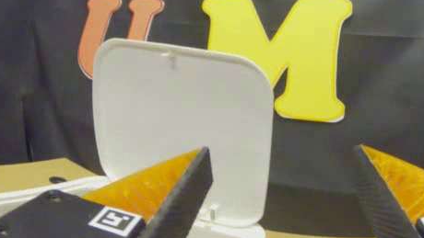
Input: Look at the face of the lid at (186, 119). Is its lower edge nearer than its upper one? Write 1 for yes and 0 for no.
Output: 0
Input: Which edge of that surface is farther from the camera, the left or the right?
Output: The left edge.
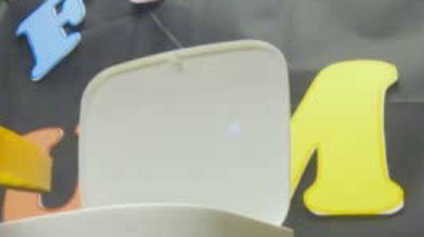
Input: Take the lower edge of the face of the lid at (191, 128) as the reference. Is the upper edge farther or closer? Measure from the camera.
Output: Farther.
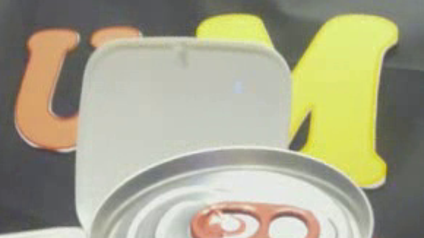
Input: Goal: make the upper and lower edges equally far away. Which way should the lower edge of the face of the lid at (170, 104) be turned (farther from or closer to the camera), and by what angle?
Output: Turn it 2 degrees farther from the camera.
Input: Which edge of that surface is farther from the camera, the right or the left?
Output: The left edge.
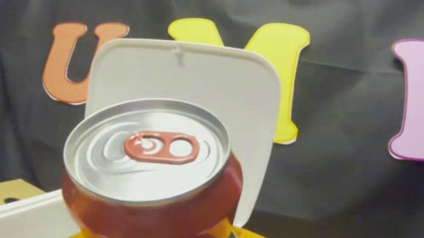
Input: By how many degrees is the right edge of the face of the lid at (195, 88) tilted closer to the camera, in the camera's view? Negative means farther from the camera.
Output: 16
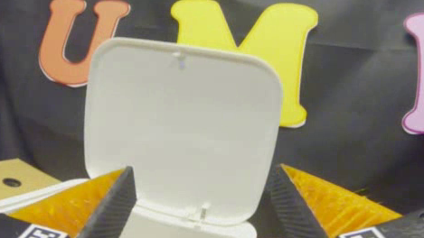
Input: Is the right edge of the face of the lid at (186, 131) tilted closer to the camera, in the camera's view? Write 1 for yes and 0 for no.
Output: 1
